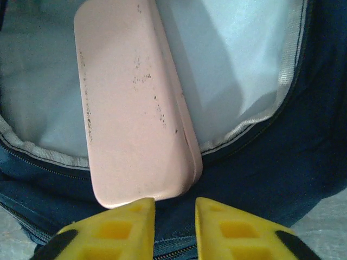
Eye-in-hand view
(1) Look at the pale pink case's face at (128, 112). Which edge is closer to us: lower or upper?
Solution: the lower edge
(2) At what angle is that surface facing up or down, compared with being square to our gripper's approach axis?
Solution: up by 33 degrees
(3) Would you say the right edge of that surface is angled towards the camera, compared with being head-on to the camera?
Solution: yep
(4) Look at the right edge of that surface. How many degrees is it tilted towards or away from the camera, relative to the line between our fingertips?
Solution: towards the camera by 22 degrees
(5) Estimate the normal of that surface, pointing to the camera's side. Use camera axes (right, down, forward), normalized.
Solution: [-0.38, -0.11, -0.92]
